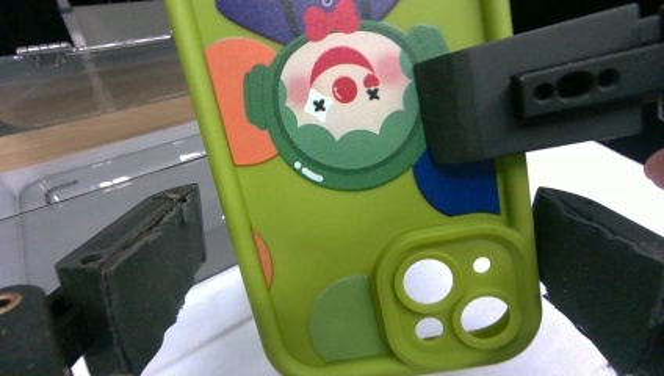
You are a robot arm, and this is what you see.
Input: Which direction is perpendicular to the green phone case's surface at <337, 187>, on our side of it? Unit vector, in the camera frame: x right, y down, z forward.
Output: (-0.02, 0.15, -0.99)
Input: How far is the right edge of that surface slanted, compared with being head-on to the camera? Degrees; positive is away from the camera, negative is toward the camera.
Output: 0
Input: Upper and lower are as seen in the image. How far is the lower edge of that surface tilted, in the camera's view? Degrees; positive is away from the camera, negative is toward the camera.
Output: 8
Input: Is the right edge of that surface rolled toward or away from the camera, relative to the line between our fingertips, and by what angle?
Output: 1 deg toward.
